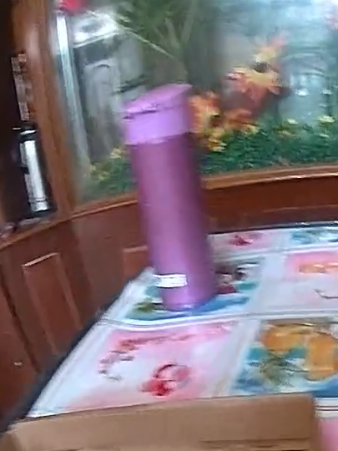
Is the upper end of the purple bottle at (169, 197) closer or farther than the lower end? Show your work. Ends: upper (151, 88); lower (192, 308)
Axis, lower to upper (right, down, forward): x=-0.22, y=-0.95, z=-0.22
Result: Closer.
